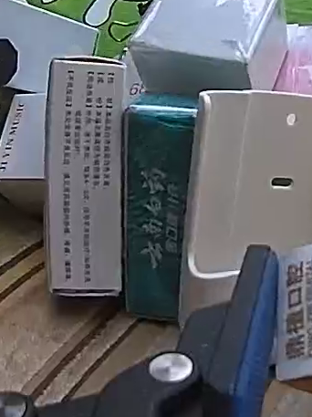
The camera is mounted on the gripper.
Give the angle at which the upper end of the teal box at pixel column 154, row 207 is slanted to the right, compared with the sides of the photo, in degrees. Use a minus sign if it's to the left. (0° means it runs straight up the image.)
2
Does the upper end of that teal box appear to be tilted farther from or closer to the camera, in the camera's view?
Closer.
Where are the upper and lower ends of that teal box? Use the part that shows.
column 162, row 94 and column 152, row 319
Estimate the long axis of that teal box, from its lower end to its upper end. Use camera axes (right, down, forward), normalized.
x=0.05, y=-0.95, z=-0.29
